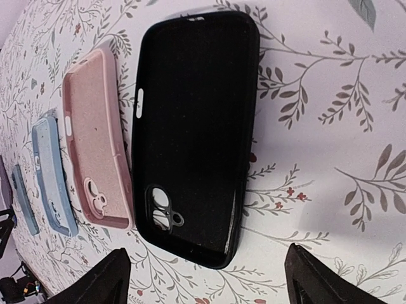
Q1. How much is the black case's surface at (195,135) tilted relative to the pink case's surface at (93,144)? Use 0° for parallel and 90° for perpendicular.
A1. 3°.

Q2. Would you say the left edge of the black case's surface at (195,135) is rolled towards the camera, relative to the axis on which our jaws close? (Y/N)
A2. N

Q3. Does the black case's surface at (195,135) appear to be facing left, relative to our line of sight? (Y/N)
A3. Y

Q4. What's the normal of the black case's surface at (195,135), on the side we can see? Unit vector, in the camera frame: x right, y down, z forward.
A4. x=-0.48, y=0.16, z=-0.86

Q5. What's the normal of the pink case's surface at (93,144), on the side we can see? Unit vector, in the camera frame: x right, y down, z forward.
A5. x=-0.44, y=0.14, z=-0.89

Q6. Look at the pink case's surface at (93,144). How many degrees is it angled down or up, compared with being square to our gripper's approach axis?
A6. Up by 17°.

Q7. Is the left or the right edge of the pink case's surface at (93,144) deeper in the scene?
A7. Left.

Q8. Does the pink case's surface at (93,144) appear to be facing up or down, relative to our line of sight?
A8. Down.

